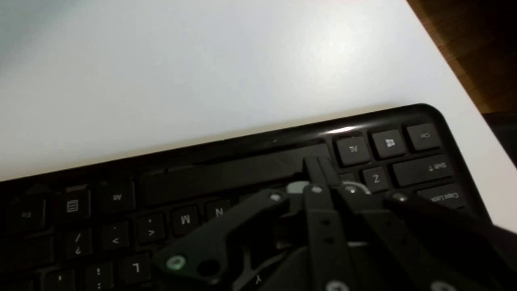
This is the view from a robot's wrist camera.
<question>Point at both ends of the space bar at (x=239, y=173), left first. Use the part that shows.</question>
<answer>(x=144, y=194) and (x=328, y=152)</answer>
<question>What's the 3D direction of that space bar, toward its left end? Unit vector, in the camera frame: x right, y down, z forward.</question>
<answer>[-0.97, 0.21, -0.11]</answer>
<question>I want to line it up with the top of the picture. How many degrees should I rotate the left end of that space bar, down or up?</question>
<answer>Turn it 13° up</answer>
